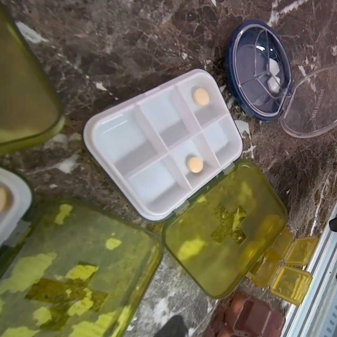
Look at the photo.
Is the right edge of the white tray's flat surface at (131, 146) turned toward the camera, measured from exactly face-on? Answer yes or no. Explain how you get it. Normal (right, down, forward): x=0.31, y=0.03, z=-0.95
Result: no
